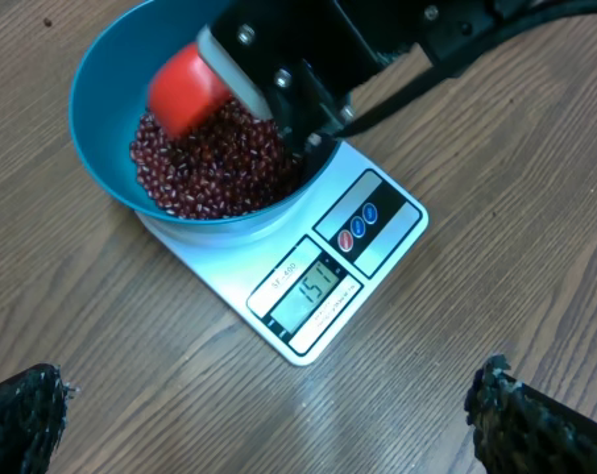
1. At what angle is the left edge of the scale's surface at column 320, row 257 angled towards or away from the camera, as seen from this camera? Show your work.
Normal (right, down, forward): x=0.12, y=-0.24, z=-0.96
Result: 10° towards
